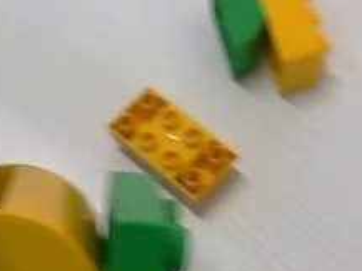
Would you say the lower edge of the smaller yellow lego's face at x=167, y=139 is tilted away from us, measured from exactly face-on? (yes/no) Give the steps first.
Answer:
Normal (right, down, forward): [-0.08, -0.45, -0.89]
Result: No
